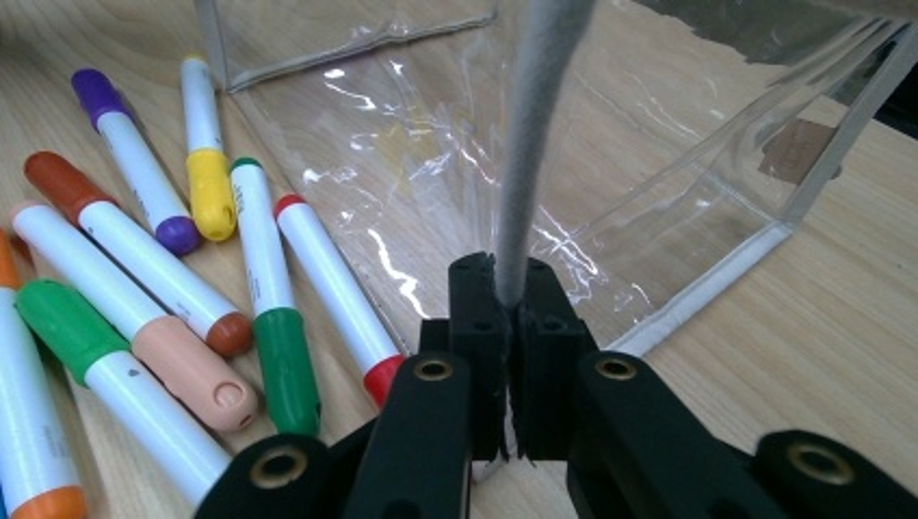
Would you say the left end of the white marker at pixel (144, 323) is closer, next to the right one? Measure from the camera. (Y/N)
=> N
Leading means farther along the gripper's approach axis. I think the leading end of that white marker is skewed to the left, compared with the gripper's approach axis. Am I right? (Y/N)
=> Y
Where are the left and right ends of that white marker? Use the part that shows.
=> (20, 205) and (247, 423)
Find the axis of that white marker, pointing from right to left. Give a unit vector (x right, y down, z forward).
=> (-0.79, -0.57, 0.24)
